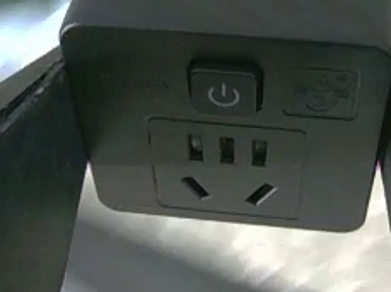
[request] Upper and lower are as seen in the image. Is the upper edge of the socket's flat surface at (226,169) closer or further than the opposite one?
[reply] closer
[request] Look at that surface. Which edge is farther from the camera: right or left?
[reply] the left edge
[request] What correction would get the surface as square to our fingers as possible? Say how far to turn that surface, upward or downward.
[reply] turn it downward by 12°
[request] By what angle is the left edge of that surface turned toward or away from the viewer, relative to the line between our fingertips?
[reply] away from the viewer by 6°
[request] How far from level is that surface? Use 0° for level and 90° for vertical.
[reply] 25°
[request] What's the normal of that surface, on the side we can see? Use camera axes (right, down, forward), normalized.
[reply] x=-0.18, y=0.79, z=-0.59
